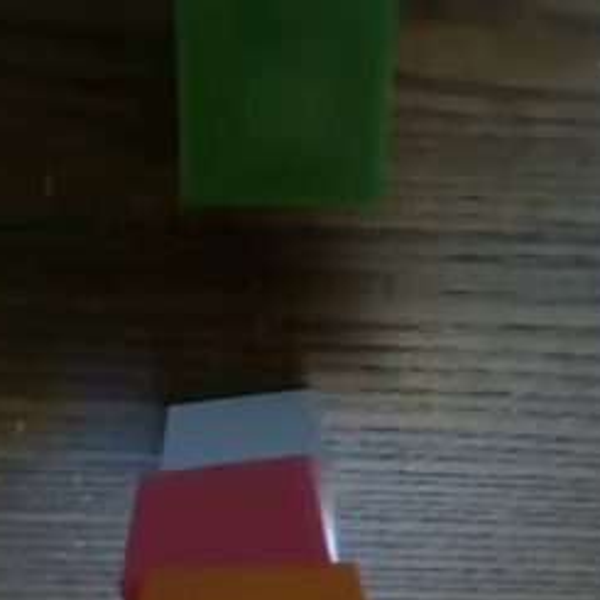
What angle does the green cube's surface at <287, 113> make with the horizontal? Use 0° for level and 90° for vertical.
5°

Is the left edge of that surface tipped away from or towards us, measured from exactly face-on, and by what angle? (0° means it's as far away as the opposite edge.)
5° towards

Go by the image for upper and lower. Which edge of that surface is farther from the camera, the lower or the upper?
lower

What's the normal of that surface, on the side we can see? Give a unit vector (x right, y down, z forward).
(0.10, 0.35, -0.93)

